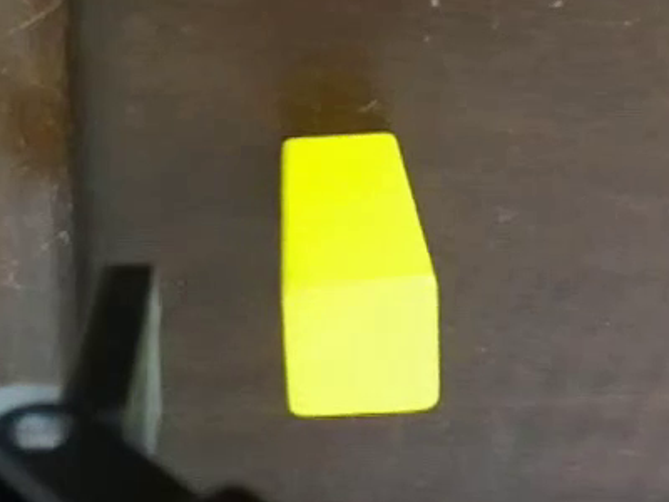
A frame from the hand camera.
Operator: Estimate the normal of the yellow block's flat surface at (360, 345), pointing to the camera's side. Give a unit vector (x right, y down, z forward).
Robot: x=0.05, y=0.41, z=-0.91
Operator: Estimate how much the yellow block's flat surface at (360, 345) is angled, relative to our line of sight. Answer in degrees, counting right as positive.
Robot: 5
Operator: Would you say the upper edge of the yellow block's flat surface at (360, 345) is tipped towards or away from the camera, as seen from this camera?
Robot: Towards the camera
